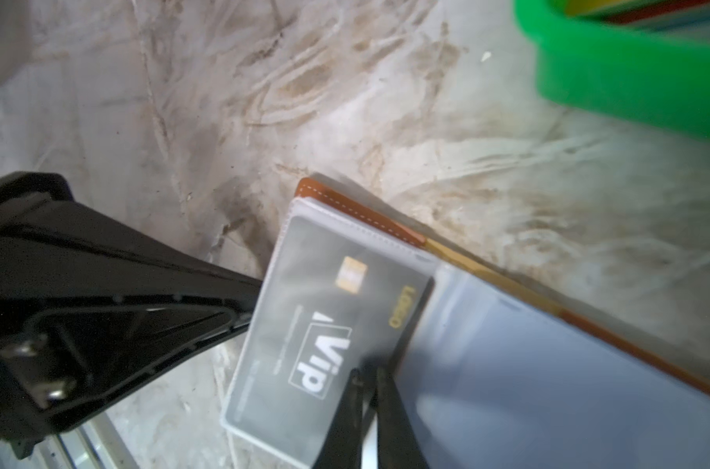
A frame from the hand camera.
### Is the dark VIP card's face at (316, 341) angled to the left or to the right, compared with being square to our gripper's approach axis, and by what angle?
13° left

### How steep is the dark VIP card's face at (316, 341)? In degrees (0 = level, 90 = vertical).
11°

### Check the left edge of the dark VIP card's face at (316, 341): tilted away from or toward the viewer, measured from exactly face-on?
Away

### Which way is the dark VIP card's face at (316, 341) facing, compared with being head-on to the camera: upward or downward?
Down

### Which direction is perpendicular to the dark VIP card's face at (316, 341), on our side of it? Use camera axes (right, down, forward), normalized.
(-0.27, 0.11, -0.96)

